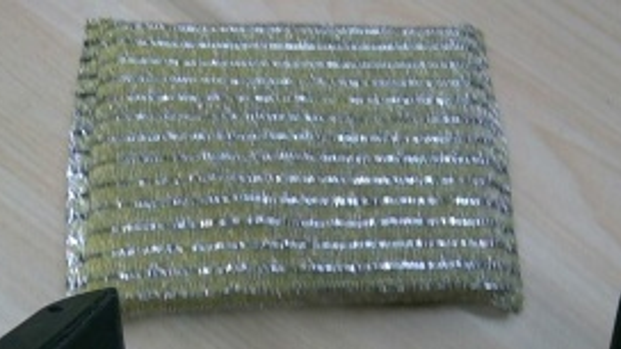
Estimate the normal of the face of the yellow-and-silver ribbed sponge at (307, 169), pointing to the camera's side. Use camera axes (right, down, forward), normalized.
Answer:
x=0.06, y=-0.43, z=-0.90
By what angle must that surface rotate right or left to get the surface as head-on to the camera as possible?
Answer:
turn it left by 3°
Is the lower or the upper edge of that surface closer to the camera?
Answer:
the lower edge
